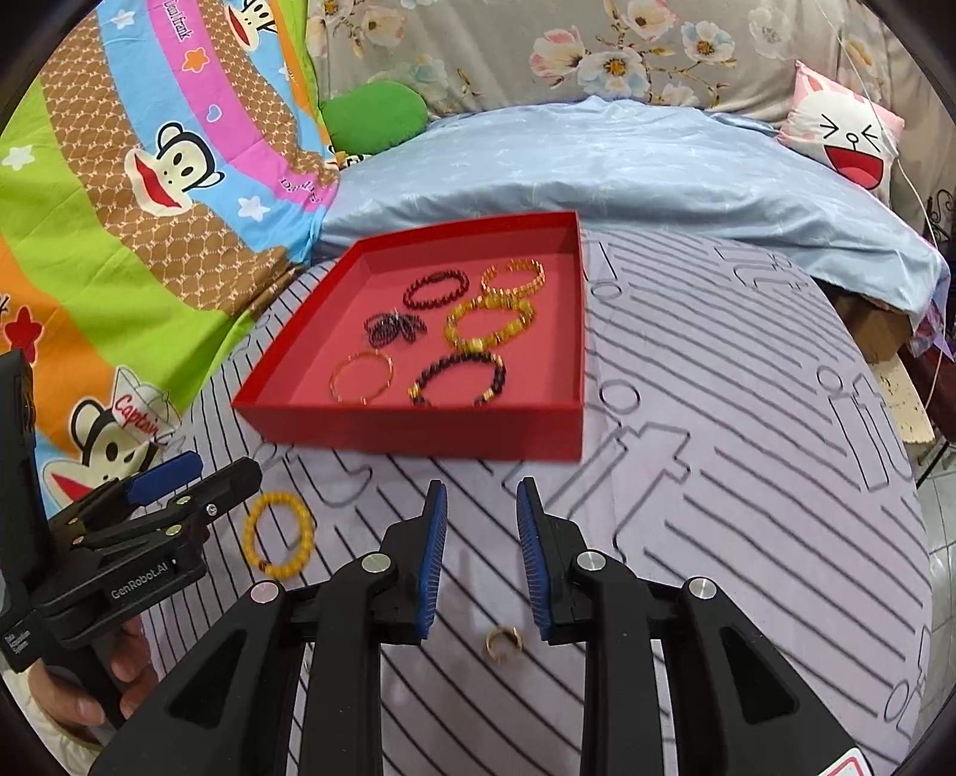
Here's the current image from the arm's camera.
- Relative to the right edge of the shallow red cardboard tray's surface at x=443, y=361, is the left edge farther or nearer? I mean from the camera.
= Farther.
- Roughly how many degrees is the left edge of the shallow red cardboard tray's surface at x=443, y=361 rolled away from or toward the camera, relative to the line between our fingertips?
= 13° away from the camera.
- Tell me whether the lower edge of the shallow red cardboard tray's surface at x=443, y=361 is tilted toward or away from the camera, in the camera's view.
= Toward the camera.
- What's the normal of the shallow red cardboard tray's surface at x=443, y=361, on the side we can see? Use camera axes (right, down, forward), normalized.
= x=-0.22, y=-0.65, z=-0.73
